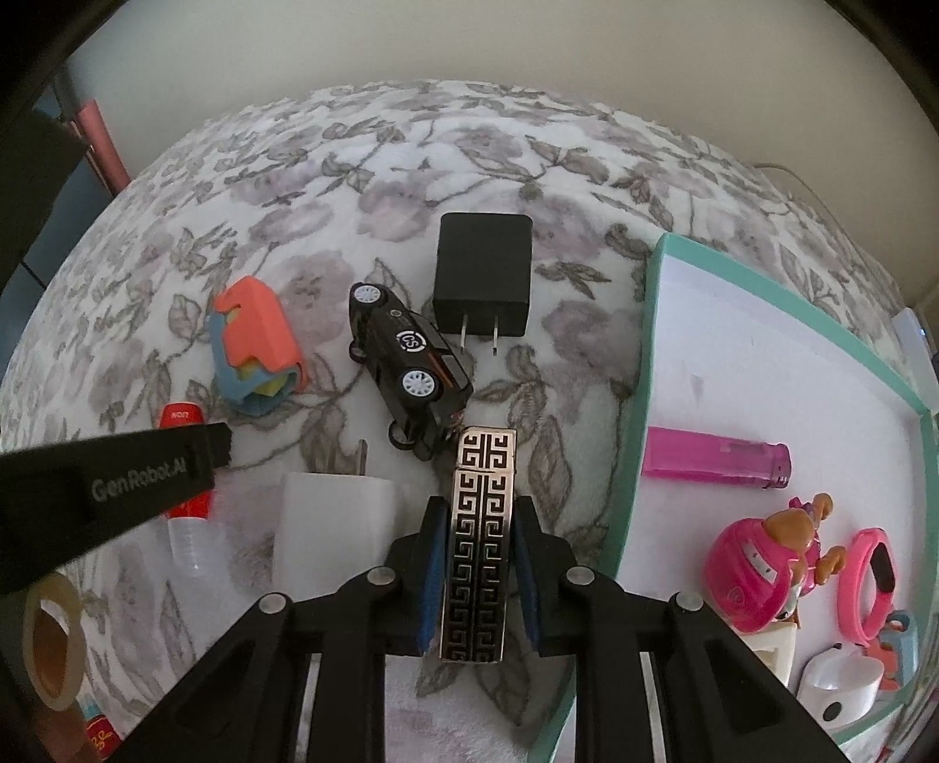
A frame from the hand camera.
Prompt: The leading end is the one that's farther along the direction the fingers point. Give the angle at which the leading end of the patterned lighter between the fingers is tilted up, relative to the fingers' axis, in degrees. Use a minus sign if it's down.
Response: 54

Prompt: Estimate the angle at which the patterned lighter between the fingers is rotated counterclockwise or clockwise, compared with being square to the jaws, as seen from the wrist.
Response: 7 degrees clockwise.

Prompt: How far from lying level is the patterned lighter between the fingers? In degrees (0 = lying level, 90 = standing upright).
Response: 1 degree.

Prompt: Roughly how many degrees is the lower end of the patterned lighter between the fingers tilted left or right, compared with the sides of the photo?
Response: 6 degrees left.

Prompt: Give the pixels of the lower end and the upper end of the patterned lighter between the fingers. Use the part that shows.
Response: <467, 662> and <492, 427>

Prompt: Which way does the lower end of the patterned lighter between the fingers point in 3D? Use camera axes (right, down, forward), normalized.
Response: [-0.11, 0.89, -0.44]

